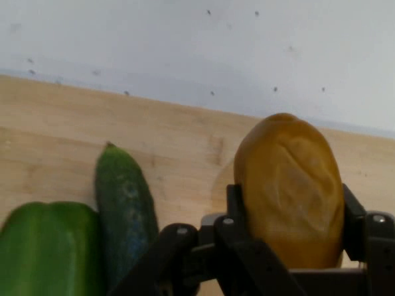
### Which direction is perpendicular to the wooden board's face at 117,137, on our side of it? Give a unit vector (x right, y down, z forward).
(-0.10, -0.24, -0.97)

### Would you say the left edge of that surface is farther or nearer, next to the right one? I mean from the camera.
Farther

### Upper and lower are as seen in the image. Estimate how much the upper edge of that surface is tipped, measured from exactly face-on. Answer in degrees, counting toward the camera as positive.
-16

